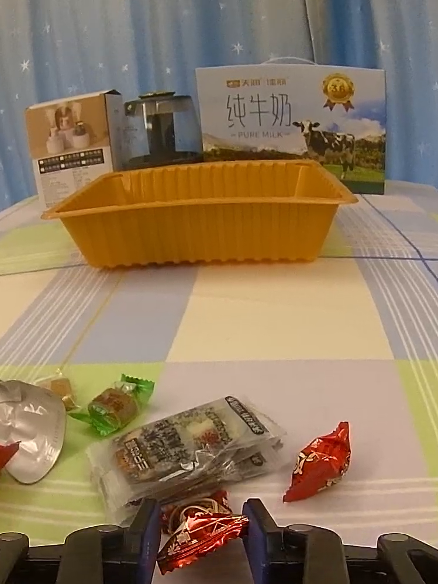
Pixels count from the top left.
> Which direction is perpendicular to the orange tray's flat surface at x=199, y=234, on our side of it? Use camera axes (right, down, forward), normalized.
x=-0.04, y=0.69, z=-0.73
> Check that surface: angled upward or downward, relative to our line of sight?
down
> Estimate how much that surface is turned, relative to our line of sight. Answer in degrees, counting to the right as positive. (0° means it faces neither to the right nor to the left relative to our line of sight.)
-5
